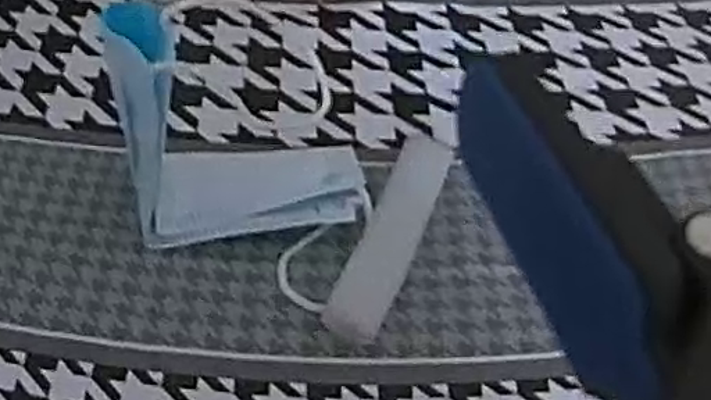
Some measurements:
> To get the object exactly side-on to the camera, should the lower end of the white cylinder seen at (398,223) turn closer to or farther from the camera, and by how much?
Turn it 45 degrees farther from the camera.
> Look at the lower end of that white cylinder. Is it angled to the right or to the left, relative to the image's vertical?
To the left.
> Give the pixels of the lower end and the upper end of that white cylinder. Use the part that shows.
(341,338) and (449,106)
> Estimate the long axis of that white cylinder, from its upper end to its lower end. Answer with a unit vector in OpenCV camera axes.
x=-0.33, y=0.64, z=-0.69
